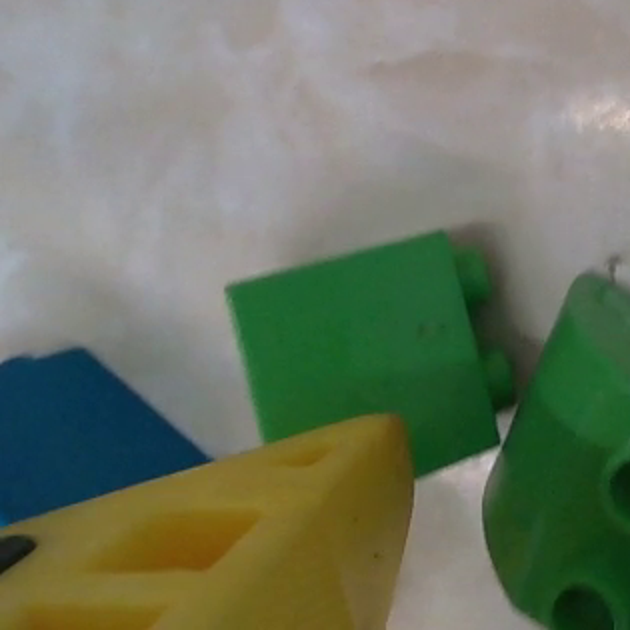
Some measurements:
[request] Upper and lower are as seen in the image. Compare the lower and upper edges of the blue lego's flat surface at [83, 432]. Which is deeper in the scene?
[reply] The upper edge.
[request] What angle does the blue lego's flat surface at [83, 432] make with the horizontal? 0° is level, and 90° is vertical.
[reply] 83°.
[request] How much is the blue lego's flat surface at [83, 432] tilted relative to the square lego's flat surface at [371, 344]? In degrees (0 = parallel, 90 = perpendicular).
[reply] 65°.
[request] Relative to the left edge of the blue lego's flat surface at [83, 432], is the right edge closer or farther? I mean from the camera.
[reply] Farther.
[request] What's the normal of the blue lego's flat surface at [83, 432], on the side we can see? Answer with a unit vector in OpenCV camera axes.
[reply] (0.45, -0.79, -0.41)
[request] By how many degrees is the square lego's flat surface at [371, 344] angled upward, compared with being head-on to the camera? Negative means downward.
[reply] -3
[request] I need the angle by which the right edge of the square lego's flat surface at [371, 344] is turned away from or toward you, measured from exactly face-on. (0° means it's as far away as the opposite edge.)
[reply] 8° away from me.
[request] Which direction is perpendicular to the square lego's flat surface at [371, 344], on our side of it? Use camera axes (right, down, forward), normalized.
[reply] (0.07, 0.02, -1.00)
